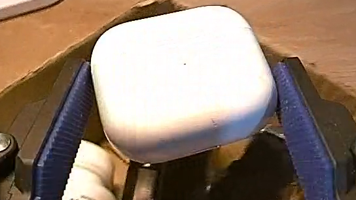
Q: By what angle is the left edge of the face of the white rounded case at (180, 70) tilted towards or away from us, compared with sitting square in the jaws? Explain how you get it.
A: Normal (right, down, forward): x=0.03, y=-0.42, z=-0.91
Line between the fingertips: x=1.00, y=0.00, z=-0.01
Result: Towards by 2°
